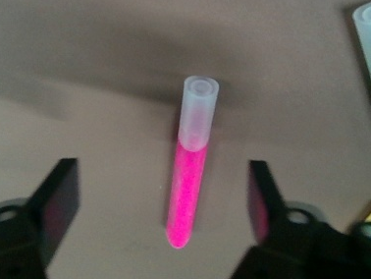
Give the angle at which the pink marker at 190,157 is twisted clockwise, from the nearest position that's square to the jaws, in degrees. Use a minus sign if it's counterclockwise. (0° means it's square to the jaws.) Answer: 8
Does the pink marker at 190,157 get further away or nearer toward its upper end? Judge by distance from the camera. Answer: Nearer
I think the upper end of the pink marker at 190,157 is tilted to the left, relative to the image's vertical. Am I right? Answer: No
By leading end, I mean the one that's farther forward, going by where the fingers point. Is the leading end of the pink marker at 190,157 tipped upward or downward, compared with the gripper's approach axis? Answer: Down
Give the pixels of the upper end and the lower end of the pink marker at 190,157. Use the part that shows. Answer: 203,76 and 175,247
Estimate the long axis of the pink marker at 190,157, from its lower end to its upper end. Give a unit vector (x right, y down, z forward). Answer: [0.10, -0.66, -0.75]
